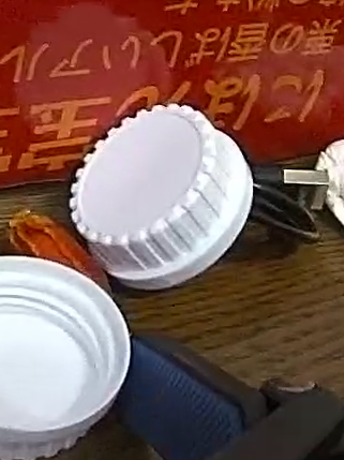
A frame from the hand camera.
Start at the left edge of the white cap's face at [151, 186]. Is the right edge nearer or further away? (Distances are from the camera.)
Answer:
Nearer.
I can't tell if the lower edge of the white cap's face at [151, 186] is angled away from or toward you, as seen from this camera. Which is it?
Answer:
Toward me.
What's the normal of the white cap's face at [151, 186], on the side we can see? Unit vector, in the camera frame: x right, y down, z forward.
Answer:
x=-0.32, y=-0.46, z=-0.83
